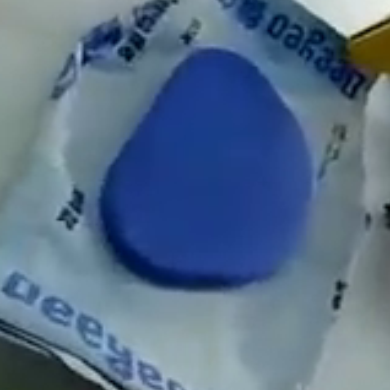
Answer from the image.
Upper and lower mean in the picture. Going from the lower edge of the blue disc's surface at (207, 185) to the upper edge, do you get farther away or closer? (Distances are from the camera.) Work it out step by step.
Normal (right, down, forward): [0.47, -0.45, -0.76]
Result: Farther away

